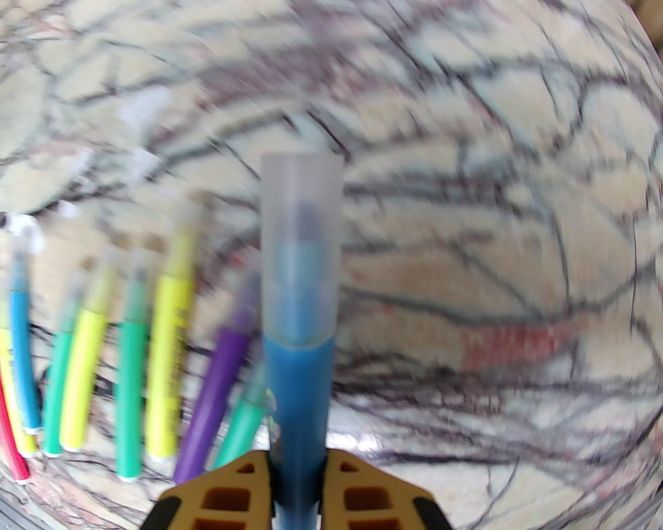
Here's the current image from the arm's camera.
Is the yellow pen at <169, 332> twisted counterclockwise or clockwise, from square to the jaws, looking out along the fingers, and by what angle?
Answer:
Clockwise by 11°
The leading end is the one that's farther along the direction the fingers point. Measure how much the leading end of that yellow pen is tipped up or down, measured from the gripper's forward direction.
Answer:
Up by 57°
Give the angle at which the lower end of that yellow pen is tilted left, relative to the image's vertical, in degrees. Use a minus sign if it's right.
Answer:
7
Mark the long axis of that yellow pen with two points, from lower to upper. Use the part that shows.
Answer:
<160, 461> and <192, 200>
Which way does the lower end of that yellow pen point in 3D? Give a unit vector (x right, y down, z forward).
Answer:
(-0.14, 0.98, -0.11)
